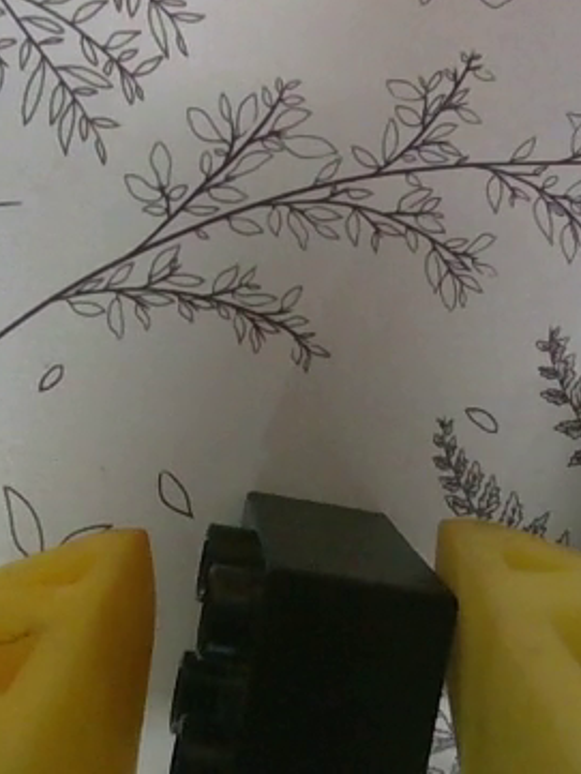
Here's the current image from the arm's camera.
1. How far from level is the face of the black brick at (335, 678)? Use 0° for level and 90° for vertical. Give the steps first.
Normal (right, down, forward): (0.09, 0.13, -0.99)
Up: (0.13, 0.11, -0.99)
Result: 2 degrees
